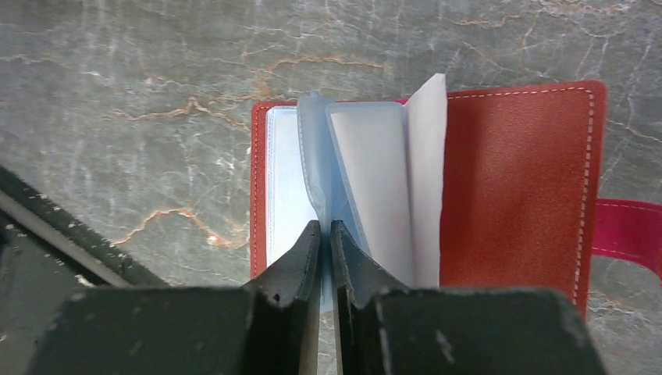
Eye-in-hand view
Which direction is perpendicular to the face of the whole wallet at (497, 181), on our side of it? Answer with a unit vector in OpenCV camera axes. [-0.35, 0.06, -0.93]
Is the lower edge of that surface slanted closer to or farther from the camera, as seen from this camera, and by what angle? 2° farther.
